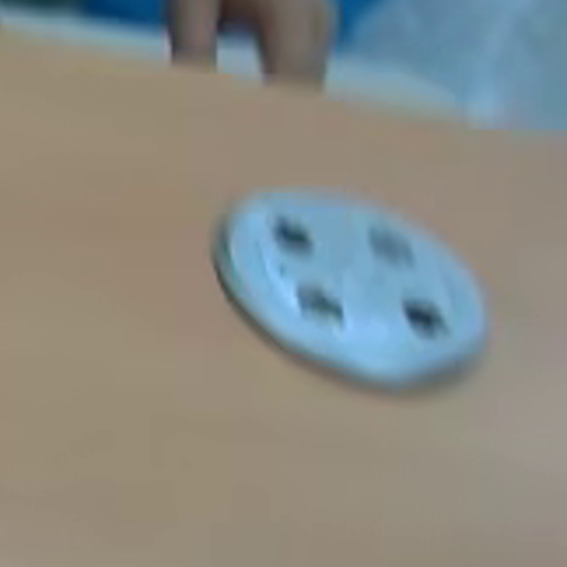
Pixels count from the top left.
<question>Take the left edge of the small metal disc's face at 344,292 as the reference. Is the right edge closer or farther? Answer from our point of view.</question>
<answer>Farther.</answer>
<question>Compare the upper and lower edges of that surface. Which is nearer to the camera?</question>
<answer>The lower edge.</answer>
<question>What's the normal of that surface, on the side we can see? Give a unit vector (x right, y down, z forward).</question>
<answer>[0.49, -0.70, -0.52]</answer>
